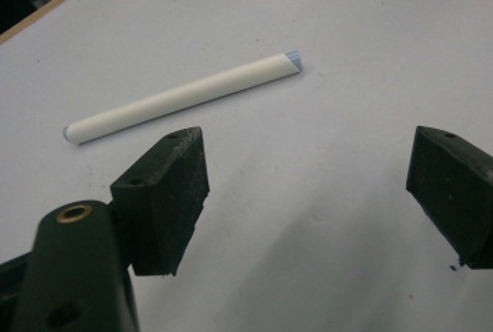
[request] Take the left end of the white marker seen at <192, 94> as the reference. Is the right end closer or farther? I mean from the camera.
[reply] closer
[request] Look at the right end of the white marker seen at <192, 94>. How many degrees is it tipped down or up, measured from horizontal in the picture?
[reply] 18° up
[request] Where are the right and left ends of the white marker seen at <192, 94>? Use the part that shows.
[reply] <300, 58> and <65, 136>
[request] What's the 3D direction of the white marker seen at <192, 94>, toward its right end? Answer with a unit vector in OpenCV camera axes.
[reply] (0.93, -0.28, -0.23)
